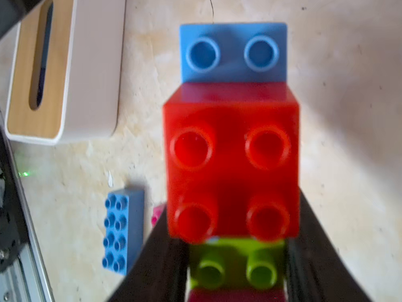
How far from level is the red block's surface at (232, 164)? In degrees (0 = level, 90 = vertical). 30 degrees
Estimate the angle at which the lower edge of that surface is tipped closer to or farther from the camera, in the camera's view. Farther by 28 degrees
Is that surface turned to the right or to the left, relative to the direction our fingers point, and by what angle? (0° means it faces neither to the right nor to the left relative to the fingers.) Left by 5 degrees
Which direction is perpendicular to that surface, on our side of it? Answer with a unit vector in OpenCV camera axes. (-0.20, 0.43, -0.88)
